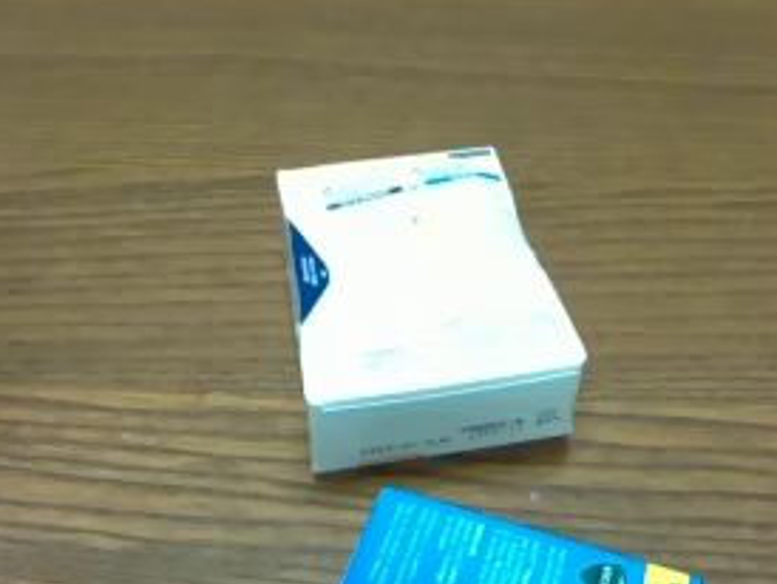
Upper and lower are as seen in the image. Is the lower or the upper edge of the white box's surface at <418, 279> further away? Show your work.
Normal (right, down, forward): (-0.05, -0.71, -0.70)
Result: upper
